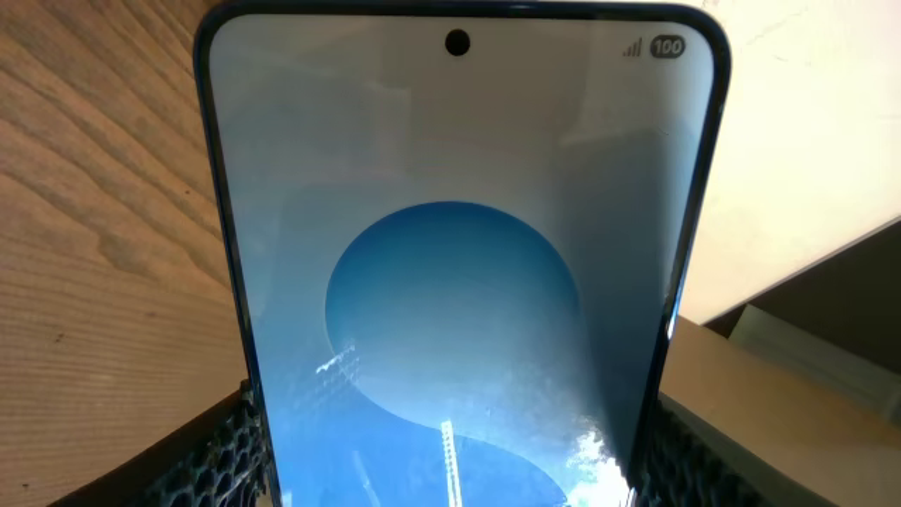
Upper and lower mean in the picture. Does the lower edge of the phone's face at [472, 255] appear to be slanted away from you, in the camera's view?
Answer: Yes
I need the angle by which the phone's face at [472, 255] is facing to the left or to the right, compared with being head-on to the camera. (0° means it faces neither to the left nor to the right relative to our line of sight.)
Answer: 1 degree left
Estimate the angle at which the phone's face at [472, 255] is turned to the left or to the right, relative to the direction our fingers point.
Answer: 3 degrees left
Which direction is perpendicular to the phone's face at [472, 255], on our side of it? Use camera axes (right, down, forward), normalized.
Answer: x=-0.06, y=0.37, z=-0.93
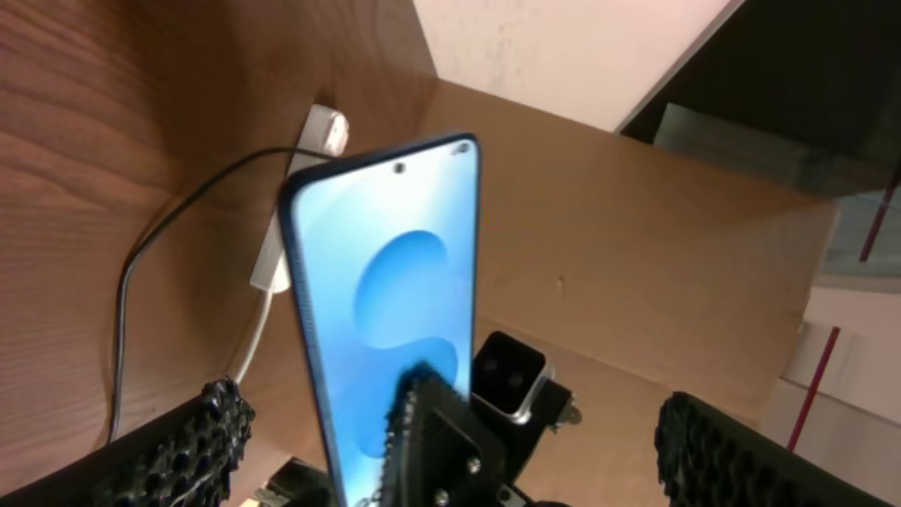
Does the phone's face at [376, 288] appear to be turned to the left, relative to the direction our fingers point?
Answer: No
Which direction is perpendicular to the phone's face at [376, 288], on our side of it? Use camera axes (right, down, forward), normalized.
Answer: x=0.70, y=0.36, z=-0.62
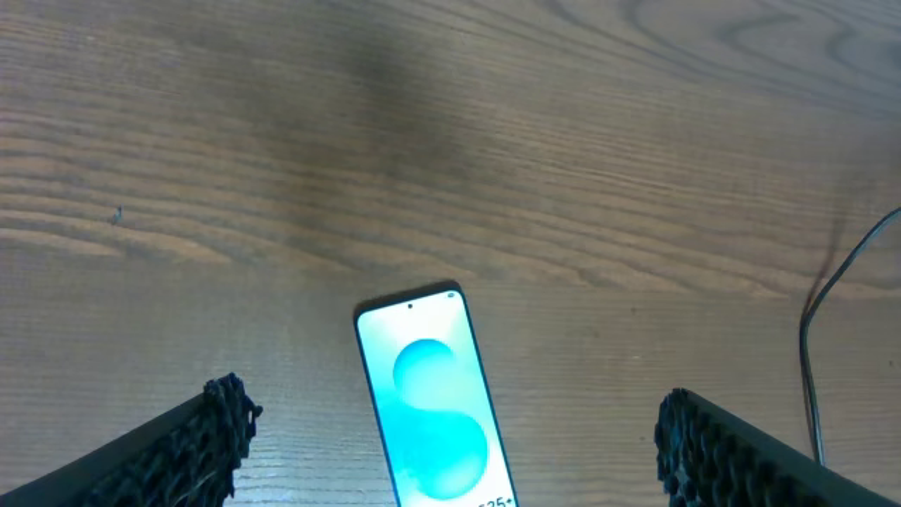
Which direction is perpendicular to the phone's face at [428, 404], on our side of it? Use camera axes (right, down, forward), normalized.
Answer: x=0.23, y=-0.15, z=-0.96
